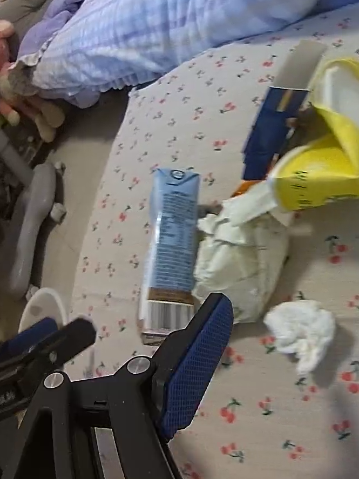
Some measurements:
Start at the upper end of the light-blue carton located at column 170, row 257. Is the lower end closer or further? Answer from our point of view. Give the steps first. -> Ends: lower column 168, row 346; upper column 181, row 168
Axis, upper to lower (right, down, forward): [-0.09, 0.91, -0.41]
Result: Closer
